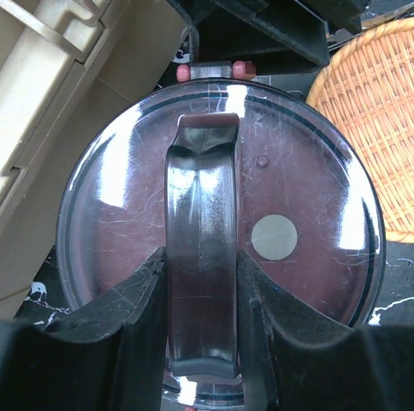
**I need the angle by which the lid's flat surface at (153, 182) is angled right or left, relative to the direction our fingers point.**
5° left.

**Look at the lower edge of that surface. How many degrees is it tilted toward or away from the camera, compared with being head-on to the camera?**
1° away.

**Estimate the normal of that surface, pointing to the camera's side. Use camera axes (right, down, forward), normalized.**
[-0.07, 0.08, -0.99]

